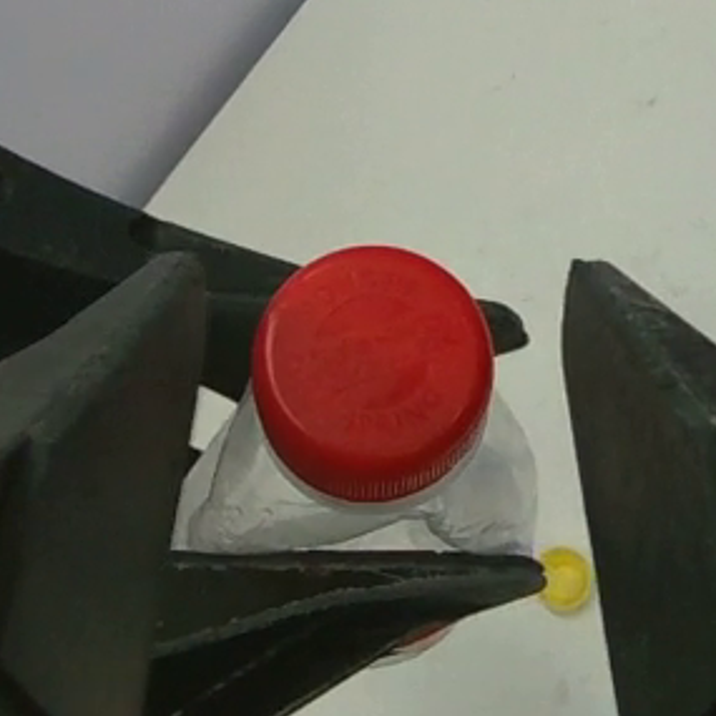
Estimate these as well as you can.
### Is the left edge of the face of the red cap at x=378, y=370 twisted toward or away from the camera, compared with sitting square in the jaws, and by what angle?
away from the camera by 2°

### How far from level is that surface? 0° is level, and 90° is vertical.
20°

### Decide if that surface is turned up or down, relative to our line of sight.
up

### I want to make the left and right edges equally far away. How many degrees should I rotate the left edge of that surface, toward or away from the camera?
turn it toward the camera by 3°

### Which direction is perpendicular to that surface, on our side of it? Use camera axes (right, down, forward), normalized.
[-0.06, -0.32, -0.94]

